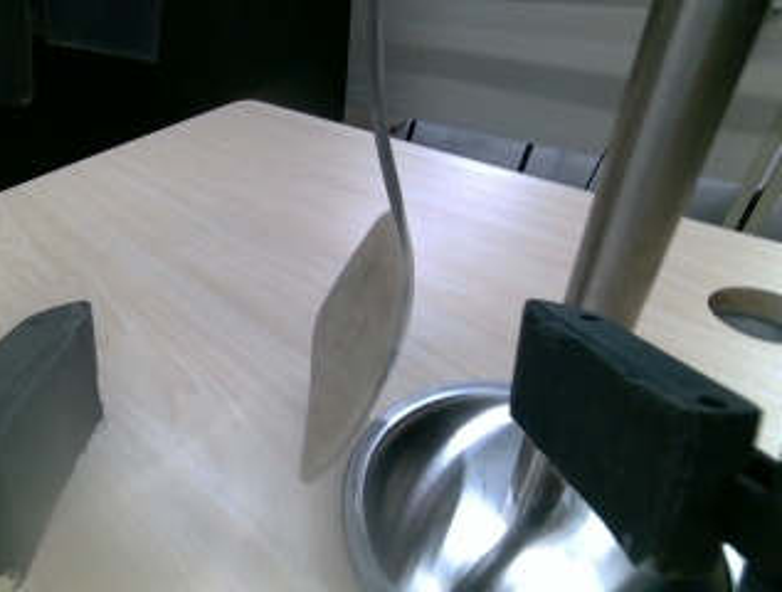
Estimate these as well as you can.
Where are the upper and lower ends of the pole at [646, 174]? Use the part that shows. [718, 0] and [590, 316]
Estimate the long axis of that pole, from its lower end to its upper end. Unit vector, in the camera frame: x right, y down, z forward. (0.08, -0.80, -0.60)
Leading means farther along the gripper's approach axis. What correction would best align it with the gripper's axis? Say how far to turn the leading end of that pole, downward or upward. turn it up by 71°
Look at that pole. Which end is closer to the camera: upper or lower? upper
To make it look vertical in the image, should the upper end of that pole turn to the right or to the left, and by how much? turn it left by 22°
